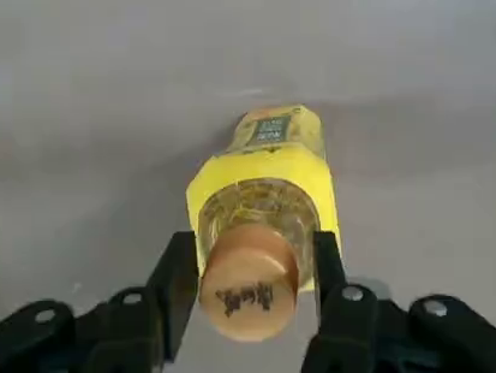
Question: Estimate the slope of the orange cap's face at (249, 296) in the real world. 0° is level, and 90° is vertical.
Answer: 7 degrees.

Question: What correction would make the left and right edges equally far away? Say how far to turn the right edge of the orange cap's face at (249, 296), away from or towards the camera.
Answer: Turn it 8 degrees away from the camera.

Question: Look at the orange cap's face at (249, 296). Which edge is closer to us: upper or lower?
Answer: The upper edge.

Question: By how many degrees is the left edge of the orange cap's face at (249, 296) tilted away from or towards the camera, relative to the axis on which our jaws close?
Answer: 3 degrees away from the camera.

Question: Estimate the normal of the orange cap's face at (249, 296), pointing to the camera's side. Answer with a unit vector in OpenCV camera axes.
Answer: x=-0.13, y=0.18, z=-0.97

